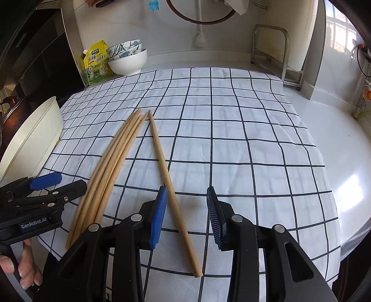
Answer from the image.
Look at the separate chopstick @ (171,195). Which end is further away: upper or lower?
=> the upper end
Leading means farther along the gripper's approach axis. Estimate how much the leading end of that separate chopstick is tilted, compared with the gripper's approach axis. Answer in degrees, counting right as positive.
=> -22
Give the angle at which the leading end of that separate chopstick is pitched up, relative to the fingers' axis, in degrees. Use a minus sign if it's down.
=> 36
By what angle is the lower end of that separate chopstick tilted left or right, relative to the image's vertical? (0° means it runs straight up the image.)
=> right by 17 deg
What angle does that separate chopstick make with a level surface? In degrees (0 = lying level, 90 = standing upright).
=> 0 deg
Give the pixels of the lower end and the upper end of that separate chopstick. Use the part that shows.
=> (200,276) and (149,110)
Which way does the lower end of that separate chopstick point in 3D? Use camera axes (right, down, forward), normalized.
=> x=0.31, y=0.71, z=-0.63
